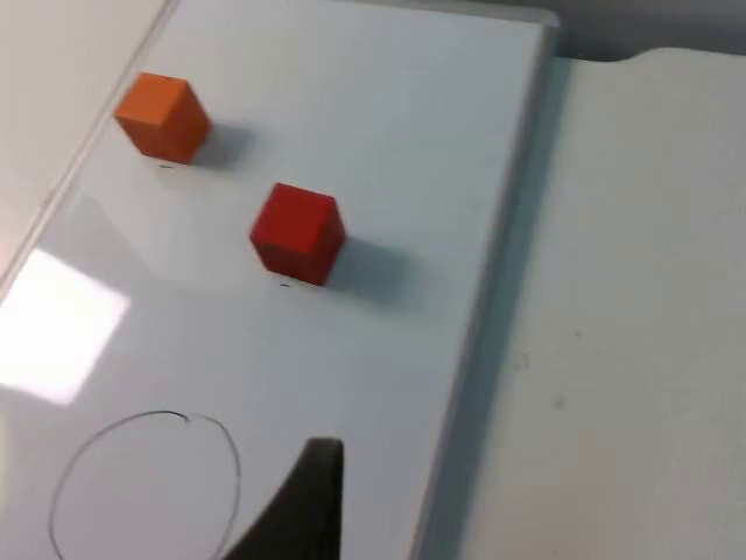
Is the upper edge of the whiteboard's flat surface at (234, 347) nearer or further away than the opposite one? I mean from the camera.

further away

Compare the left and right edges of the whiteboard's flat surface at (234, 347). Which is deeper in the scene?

left

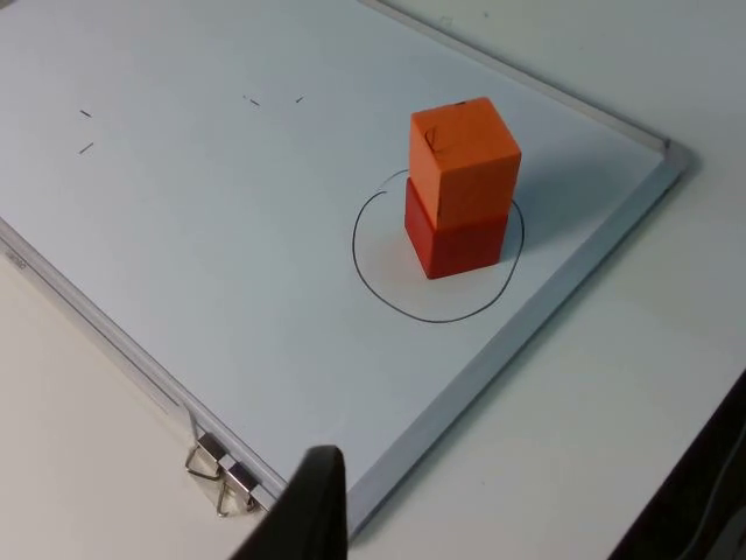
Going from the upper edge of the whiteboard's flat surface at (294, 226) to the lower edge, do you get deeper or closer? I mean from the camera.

closer

